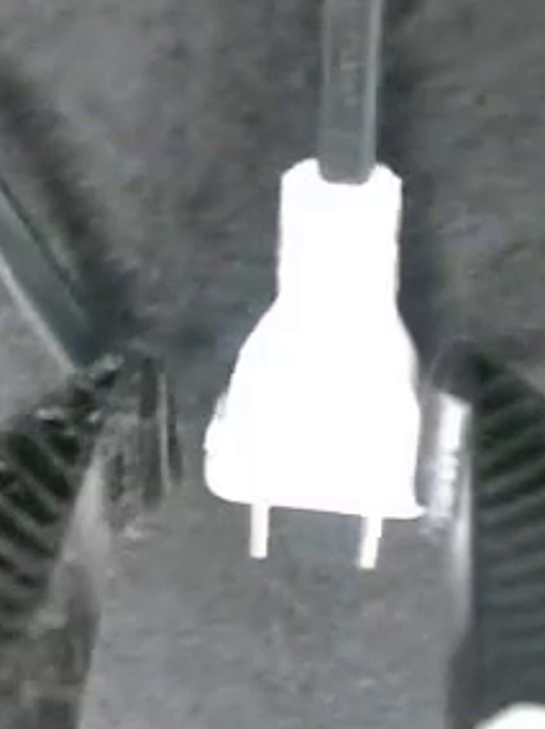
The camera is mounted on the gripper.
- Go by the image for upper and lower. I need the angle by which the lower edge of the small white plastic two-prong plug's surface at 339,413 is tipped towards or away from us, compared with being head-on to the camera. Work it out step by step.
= Normal (right, down, forward): (-0.03, 0.40, -0.92)
Result: 26 degrees away.
